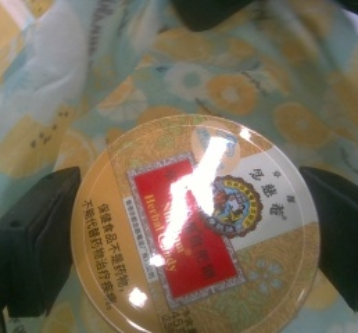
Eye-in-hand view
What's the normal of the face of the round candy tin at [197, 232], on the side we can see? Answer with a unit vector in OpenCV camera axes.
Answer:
[0.03, -0.40, -0.92]
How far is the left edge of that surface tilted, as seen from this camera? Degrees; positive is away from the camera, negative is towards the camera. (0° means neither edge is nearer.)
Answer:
-5
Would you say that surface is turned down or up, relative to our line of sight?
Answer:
up
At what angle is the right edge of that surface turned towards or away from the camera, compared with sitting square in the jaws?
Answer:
2° towards
